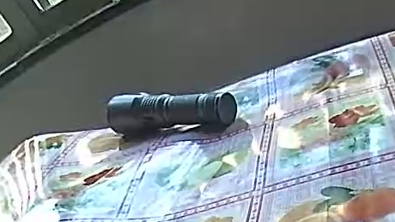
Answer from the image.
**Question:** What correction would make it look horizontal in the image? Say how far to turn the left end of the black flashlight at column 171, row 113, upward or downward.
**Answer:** Turn it 3° up

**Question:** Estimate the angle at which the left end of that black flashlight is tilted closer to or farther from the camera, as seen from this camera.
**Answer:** 36° farther

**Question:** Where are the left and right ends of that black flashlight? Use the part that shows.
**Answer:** column 105, row 118 and column 237, row 111

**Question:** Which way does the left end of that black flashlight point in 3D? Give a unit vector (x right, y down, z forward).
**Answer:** (-0.84, 0.05, 0.55)

